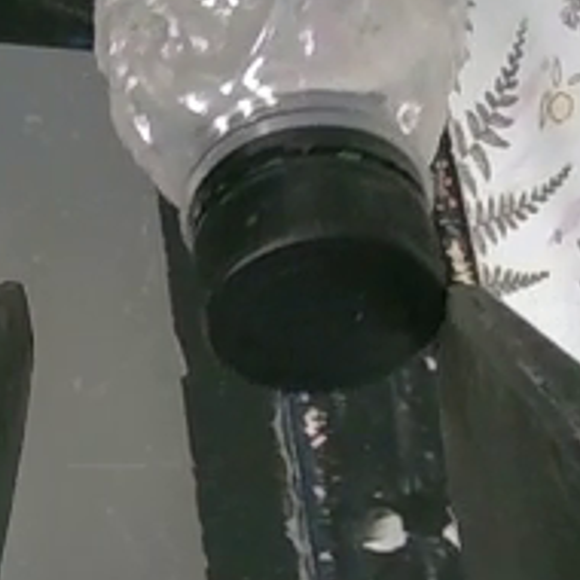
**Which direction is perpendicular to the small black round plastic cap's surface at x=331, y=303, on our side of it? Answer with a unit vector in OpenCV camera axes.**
[0.03, 0.68, -0.73]

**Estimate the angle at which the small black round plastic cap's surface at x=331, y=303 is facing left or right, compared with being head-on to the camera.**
4° right

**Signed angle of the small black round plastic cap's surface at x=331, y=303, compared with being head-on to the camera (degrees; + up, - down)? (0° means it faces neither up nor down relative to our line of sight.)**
-43

